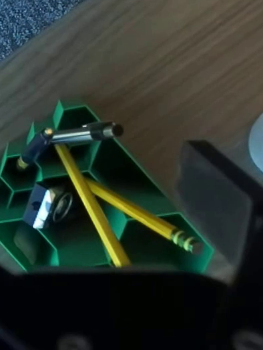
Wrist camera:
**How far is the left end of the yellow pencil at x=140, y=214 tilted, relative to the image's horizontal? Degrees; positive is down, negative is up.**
-30

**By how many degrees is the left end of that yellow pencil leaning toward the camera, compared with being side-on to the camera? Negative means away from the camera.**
-44

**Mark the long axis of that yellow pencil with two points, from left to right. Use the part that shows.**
x=84, y=181 and x=201, y=250

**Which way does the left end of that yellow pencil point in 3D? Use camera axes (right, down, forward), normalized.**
(-0.62, -0.31, 0.72)

